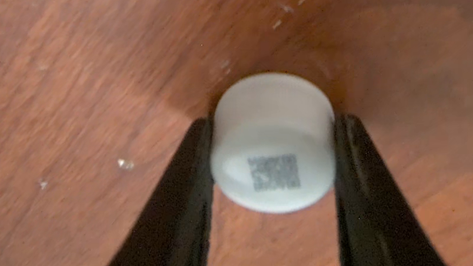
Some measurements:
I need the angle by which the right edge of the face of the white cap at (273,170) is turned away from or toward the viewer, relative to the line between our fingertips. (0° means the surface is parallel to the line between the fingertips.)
1 degree away
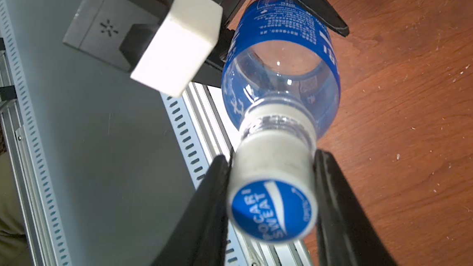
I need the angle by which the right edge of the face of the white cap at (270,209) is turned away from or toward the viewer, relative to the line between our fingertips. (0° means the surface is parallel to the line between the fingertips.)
3 degrees toward
